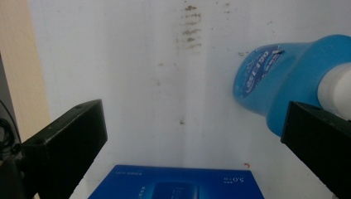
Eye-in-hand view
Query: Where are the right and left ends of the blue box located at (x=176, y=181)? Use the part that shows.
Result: (x=261, y=183) and (x=93, y=179)
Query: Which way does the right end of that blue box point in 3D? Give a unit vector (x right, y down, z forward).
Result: x=1.00, y=0.00, z=-0.06
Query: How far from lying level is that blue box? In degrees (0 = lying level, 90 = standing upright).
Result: 3°.
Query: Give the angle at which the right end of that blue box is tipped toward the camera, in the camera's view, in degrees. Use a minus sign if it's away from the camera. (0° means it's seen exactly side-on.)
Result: 3
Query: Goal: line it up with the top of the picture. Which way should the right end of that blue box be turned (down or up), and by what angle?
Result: Turn it up by 1°.
